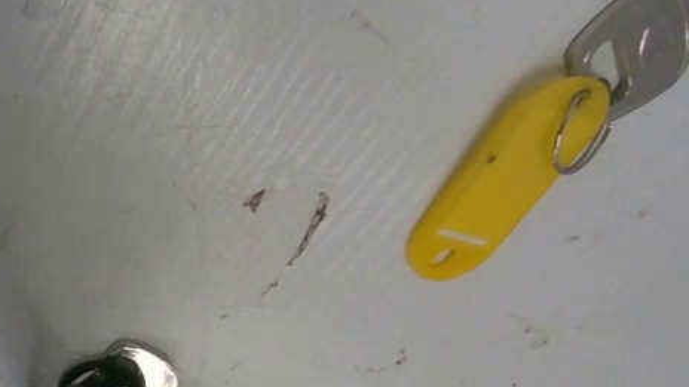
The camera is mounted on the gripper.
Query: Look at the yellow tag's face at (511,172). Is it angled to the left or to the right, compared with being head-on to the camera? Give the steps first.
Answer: Normal (right, down, forward): [0.45, 0.50, -0.74]
Result: Right
